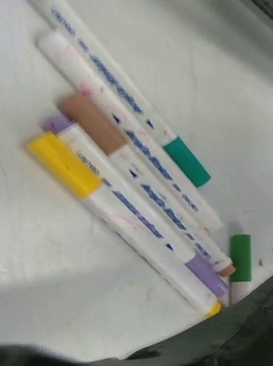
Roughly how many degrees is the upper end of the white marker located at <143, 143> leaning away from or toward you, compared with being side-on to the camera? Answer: Toward me by 4°
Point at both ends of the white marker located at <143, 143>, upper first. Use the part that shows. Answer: <46, 34> and <219, 228>
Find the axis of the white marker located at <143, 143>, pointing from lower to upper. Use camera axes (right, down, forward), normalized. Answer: (-0.64, -0.76, -0.13)
